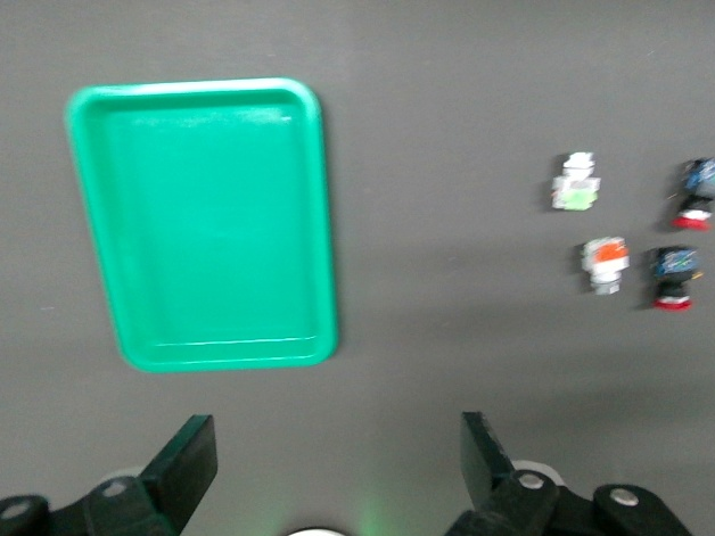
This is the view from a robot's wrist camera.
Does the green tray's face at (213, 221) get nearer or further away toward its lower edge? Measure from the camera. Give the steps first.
Normal (right, down, forward): [-0.01, 0.28, -0.96]
Result: further away
